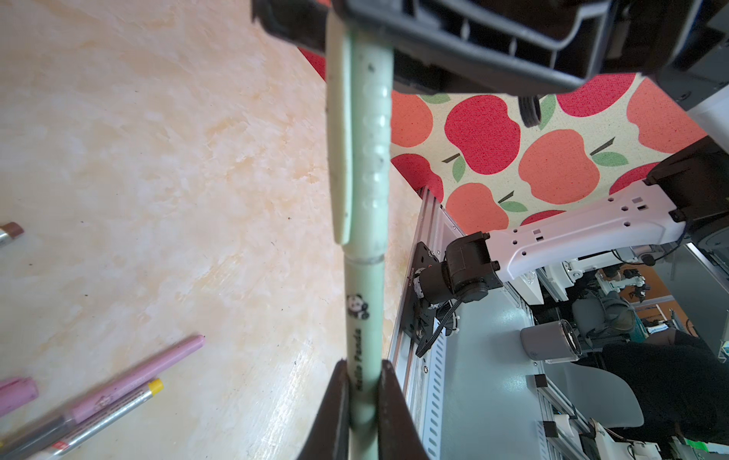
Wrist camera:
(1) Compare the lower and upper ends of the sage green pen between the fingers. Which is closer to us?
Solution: The upper end
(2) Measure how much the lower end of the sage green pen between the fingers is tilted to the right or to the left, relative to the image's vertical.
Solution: To the right by 1 degree
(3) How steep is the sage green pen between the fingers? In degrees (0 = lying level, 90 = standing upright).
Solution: 35 degrees
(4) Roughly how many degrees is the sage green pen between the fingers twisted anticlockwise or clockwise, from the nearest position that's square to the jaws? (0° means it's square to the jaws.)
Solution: Anticlockwise by 1 degree
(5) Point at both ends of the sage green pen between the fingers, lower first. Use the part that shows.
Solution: (367, 459) and (357, 10)
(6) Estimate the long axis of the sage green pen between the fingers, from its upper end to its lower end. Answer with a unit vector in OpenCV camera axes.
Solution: (0.02, 0.95, 0.30)
